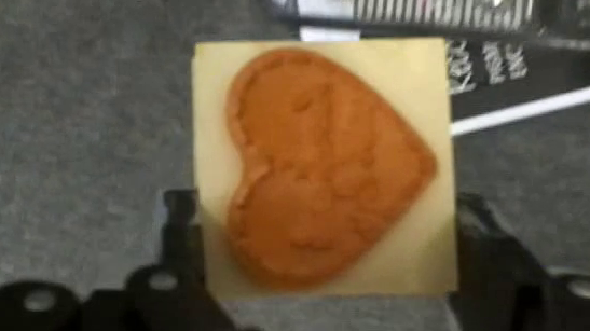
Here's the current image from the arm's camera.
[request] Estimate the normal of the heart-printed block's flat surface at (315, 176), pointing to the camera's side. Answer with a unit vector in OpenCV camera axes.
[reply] x=0.18, y=-0.05, z=-0.98
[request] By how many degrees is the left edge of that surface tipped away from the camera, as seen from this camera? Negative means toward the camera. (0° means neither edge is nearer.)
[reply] -12
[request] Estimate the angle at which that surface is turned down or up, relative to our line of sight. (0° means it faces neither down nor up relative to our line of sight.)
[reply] Up by 2°.
